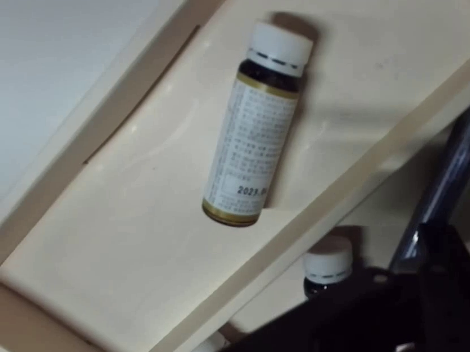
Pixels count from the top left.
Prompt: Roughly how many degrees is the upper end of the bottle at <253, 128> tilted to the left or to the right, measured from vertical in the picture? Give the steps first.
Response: Ends: upper <280, 27>; lower <227, 224>
Result: 15 degrees to the right

